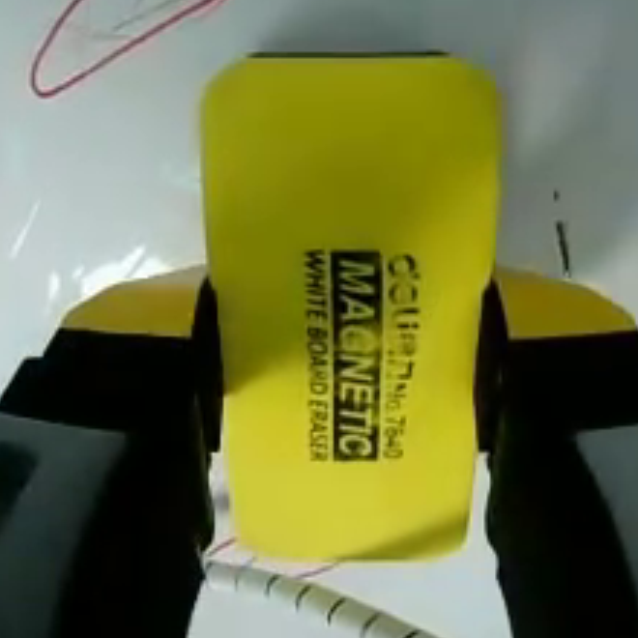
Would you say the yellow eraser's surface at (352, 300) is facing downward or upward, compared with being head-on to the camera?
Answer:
downward
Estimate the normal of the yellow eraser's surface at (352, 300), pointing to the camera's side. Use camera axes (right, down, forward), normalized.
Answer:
[-0.04, 0.44, -0.89]
